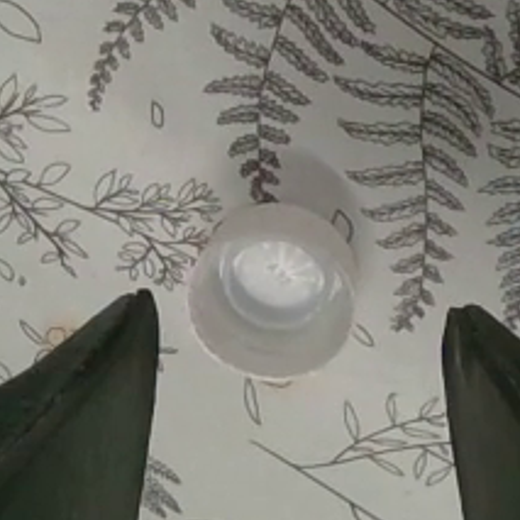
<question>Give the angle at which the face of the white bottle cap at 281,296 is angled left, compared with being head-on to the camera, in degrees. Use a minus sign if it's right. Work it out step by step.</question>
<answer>Normal (right, down, forward): [-0.04, 0.37, -0.93]
Result: 1</answer>
